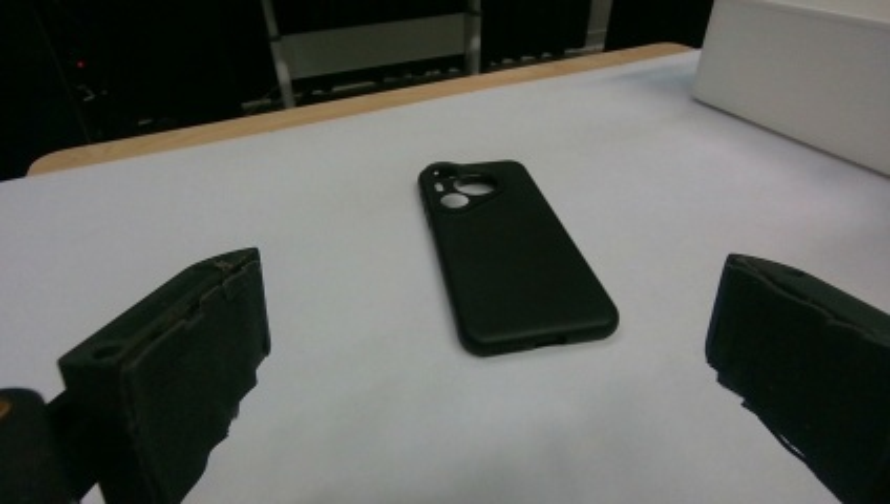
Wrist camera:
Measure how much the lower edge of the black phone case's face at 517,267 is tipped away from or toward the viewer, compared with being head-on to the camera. 49° toward
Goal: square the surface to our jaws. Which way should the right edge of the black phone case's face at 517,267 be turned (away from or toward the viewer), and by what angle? 0°
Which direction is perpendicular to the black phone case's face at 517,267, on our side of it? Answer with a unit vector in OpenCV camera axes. [0.00, -0.77, -0.64]
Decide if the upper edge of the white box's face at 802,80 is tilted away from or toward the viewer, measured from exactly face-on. Toward
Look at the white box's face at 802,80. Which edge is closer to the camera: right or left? Right
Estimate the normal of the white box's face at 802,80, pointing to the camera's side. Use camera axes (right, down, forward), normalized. [-0.88, 0.34, -0.32]
